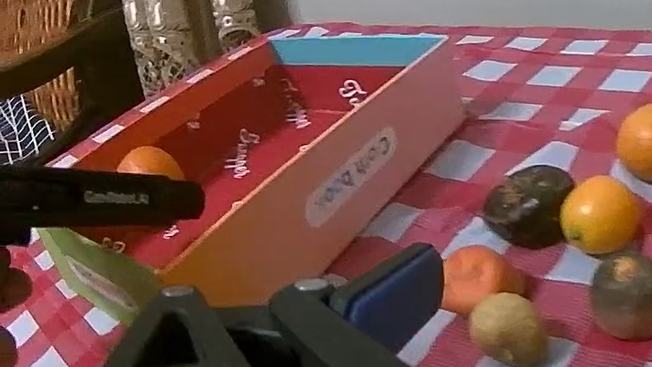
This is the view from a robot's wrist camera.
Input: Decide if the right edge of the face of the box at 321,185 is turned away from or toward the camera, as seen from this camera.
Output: Away
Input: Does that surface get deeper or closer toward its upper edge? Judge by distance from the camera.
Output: Closer
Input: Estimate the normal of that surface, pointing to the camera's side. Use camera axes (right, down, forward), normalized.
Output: [0.74, 0.09, -0.66]
